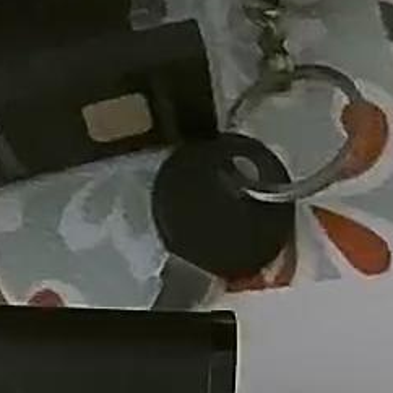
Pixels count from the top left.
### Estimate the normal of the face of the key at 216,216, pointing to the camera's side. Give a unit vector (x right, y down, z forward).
[0.02, -0.14, -0.99]

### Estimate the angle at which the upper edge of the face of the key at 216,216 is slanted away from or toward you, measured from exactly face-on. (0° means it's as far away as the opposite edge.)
7° away

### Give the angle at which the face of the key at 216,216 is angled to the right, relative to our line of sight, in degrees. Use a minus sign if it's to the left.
2

